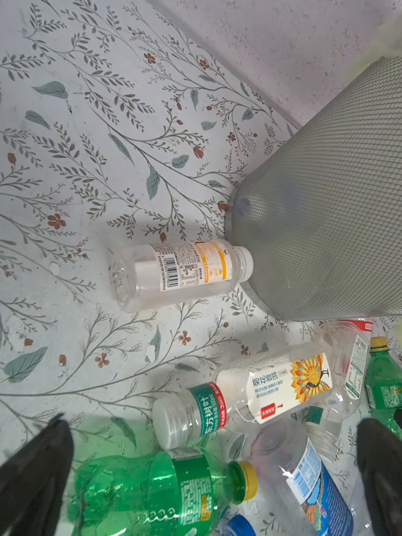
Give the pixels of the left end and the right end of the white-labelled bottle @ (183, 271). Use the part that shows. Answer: (110, 284) and (252, 260)
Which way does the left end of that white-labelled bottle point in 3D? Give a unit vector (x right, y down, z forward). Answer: x=-0.84, y=0.13, z=-0.52
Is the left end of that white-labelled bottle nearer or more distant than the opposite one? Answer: nearer
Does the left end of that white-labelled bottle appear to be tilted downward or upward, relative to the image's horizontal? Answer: down
